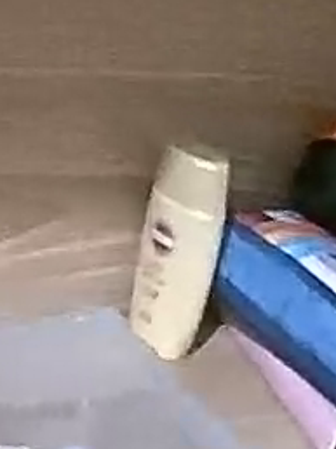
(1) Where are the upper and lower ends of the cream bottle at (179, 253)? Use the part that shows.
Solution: (197, 147) and (157, 359)
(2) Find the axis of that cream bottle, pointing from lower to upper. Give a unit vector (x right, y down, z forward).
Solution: [0.17, -0.92, -0.35]
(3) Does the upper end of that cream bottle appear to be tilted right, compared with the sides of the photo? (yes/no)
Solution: Yes.
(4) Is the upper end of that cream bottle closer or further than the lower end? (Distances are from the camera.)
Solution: Closer.
